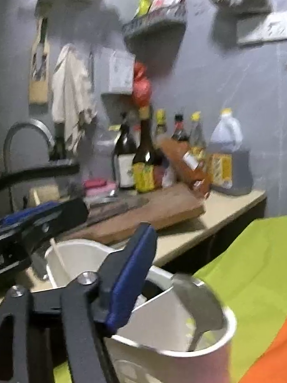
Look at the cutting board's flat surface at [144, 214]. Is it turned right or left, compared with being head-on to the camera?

Left.

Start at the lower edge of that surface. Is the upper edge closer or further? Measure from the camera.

Further.

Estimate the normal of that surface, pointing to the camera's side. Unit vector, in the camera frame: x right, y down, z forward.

x=-0.29, y=-0.93, z=-0.21

